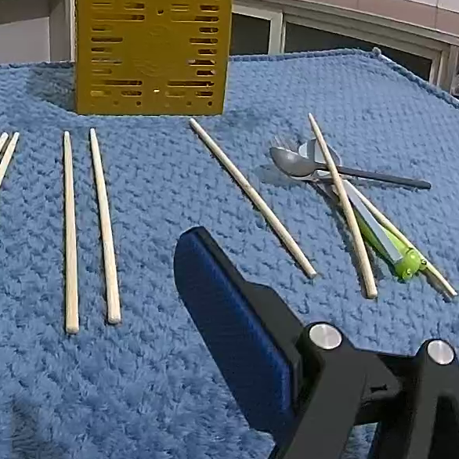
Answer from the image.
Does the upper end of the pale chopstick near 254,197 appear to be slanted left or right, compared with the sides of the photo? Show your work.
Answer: Ends: upper 188,118; lower 314,277
Result: Left.
